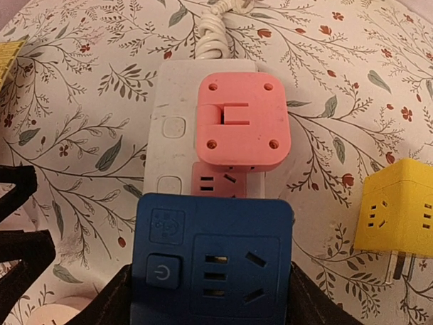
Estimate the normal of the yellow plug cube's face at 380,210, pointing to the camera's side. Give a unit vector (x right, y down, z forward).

[-0.96, -0.27, 0.11]

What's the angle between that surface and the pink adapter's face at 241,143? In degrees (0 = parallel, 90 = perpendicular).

89°

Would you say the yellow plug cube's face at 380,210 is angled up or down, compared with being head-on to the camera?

Up

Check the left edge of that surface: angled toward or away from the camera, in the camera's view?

Away from the camera

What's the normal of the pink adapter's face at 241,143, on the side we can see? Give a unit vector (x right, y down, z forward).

[-0.06, -0.29, -0.96]

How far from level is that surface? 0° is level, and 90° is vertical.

1°

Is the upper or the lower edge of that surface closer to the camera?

The lower edge

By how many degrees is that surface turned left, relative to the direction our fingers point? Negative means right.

6

